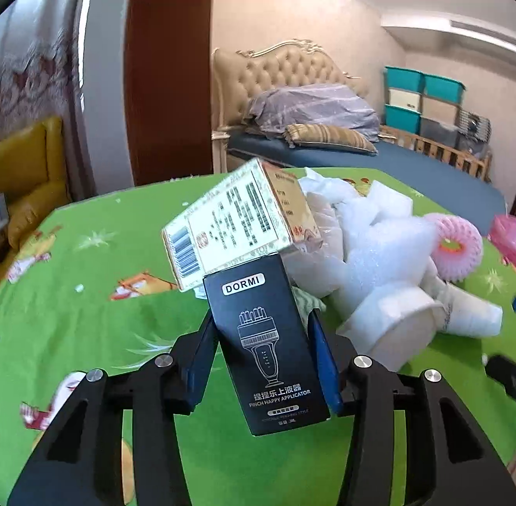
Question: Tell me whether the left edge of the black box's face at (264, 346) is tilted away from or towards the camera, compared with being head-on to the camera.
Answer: away

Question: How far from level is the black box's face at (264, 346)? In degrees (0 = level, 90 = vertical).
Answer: 41°

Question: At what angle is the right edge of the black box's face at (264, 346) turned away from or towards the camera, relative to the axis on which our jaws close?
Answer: towards by 9°

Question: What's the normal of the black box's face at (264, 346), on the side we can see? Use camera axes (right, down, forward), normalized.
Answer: [-0.17, -0.24, -0.96]

